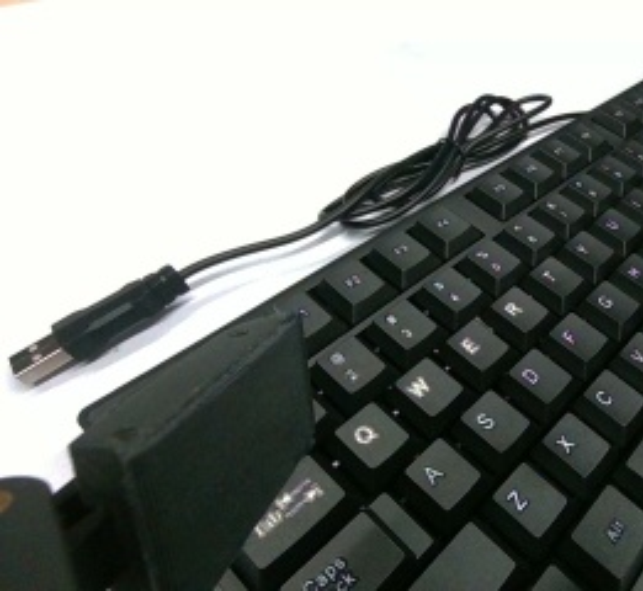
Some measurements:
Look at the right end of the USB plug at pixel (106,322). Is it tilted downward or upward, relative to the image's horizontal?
upward
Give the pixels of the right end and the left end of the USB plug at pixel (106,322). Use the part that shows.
(182,275) and (16,376)
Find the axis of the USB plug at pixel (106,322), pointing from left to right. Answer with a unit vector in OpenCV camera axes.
[0.76, -0.59, 0.25]
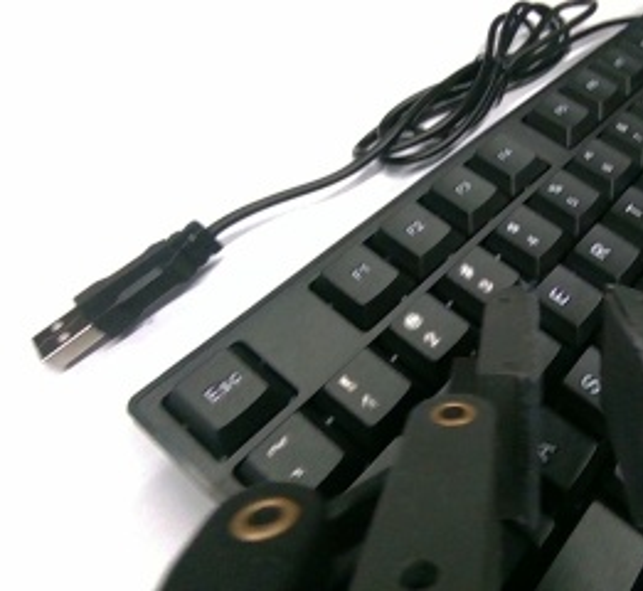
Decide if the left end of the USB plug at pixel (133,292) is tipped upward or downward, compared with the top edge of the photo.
downward
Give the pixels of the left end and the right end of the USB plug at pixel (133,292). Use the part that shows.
(43,361) and (210,232)
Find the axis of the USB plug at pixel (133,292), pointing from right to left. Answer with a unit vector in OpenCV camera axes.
[-0.70, 0.69, -0.18]
